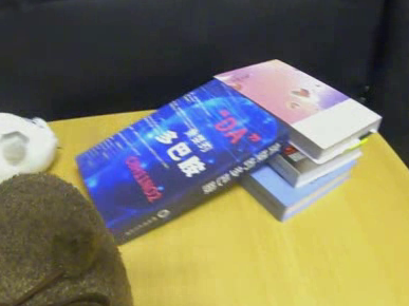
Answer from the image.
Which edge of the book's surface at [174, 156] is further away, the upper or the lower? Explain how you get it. Normal (right, down, forward): [-0.22, -0.64, -0.74]
Result: the upper edge
